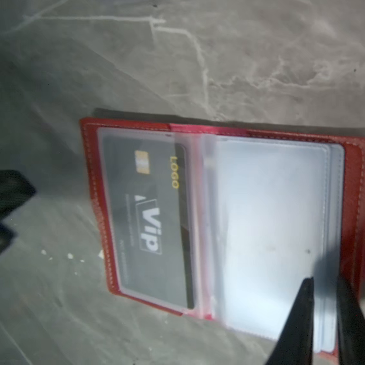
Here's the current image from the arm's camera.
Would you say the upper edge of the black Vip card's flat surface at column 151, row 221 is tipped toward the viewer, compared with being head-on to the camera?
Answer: Yep
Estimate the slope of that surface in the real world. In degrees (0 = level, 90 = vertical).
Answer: 1°
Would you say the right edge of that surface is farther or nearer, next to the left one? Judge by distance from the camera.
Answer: Nearer
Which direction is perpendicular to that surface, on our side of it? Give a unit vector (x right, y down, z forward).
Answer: x=-0.70, y=0.21, z=-0.68
